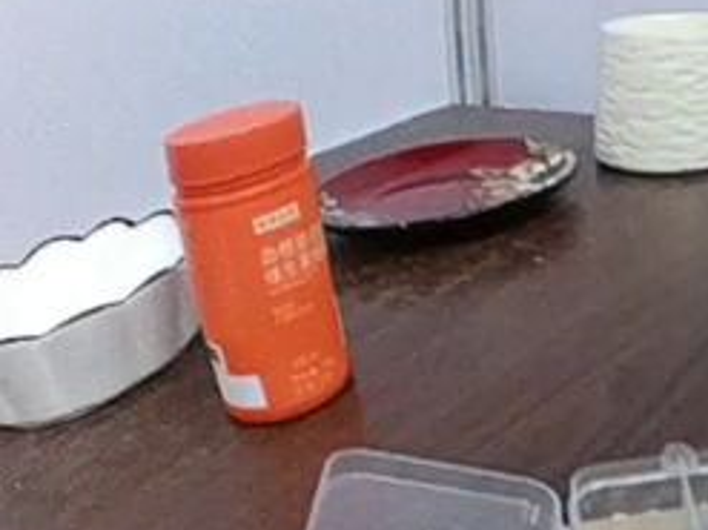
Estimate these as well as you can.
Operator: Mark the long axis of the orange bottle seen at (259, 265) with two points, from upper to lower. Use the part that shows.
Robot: (231, 110) and (295, 417)
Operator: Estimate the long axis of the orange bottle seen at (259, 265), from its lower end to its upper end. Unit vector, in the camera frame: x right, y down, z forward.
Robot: x=-0.19, y=-0.93, z=-0.32
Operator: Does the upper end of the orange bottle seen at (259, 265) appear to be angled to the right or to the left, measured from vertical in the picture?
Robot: Left
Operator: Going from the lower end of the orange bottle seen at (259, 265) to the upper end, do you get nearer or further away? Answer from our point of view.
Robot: Nearer
